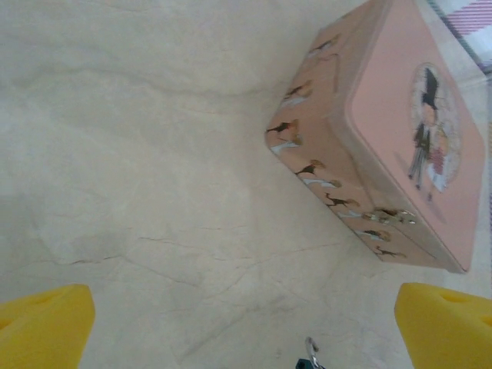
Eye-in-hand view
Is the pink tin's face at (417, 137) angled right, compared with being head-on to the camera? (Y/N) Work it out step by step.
Normal (right, down, forward): x=0.60, y=-0.08, z=-0.80
Result: Y
